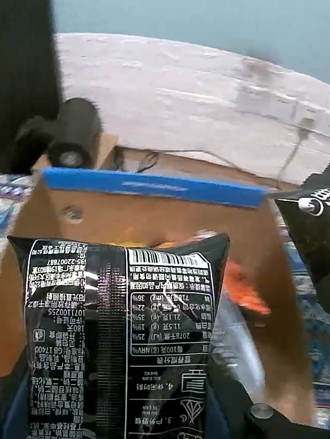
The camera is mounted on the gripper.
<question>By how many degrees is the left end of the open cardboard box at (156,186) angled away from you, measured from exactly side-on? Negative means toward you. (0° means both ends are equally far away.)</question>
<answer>0</answer>
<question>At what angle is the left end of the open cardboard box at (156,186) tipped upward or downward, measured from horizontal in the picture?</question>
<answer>5° up</answer>
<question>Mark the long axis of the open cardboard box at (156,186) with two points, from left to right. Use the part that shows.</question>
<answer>(41,179) and (270,201)</answer>
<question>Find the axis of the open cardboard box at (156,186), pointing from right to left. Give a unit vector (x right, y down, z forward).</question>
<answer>[-0.99, -0.10, -0.04]</answer>
